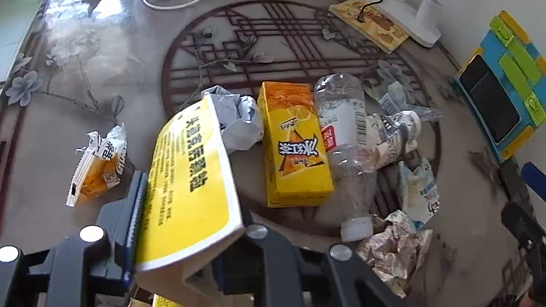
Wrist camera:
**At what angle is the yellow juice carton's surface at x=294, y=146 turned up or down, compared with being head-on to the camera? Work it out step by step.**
Normal (right, down, forward): x=0.24, y=-0.52, z=-0.82
Result: up by 34 degrees

